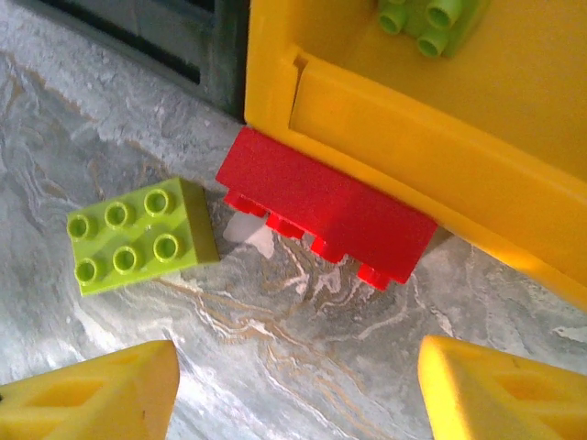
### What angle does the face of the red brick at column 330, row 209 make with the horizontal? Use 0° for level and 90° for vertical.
3 degrees.

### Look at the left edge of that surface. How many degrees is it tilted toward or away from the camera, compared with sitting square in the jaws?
10 degrees away.

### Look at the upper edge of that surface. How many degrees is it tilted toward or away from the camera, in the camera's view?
3 degrees away.

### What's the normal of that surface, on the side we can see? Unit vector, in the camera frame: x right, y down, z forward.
(-0.18, -0.03, -0.98)

